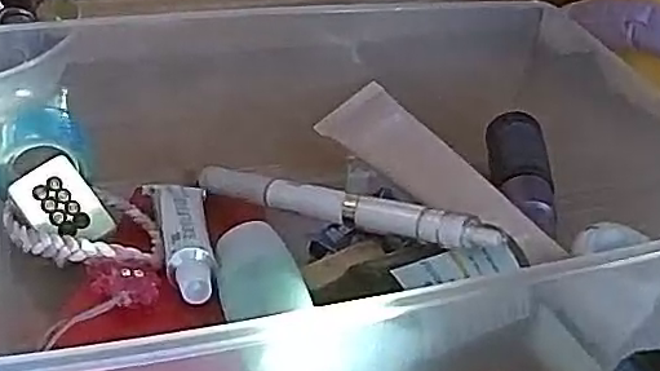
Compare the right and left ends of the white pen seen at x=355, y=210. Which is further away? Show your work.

Ends: left x=199, y=177; right x=511, y=241
Axis, right to left (right, down, forward): x=-0.76, y=-0.14, z=0.63
Result: The left end.

